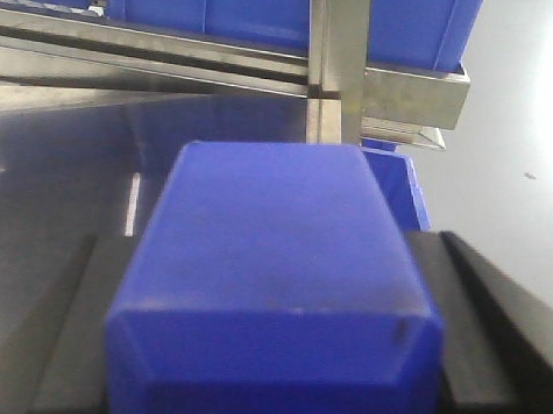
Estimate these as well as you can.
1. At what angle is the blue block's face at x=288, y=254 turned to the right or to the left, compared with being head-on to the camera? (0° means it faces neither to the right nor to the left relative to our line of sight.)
0 degrees
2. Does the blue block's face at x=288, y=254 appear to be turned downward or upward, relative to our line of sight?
up
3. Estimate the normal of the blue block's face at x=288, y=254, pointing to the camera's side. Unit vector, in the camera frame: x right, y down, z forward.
[-0.01, -0.87, -0.48]
